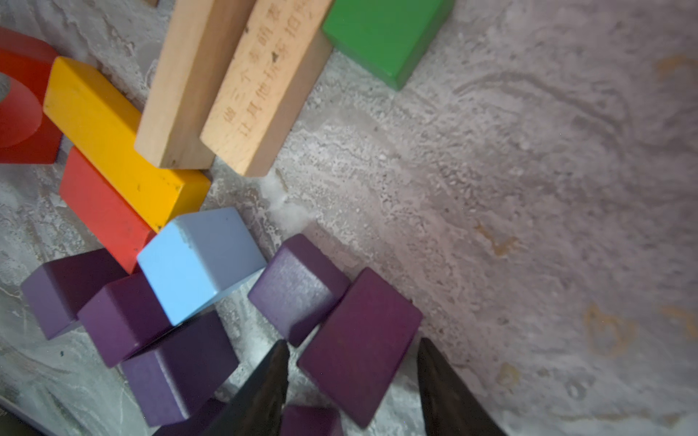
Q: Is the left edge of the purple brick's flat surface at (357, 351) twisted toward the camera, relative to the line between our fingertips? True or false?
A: true
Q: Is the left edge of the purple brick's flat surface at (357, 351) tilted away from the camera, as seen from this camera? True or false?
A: false
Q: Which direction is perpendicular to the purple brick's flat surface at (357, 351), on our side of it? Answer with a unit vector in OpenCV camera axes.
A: [0.17, -0.42, -0.89]
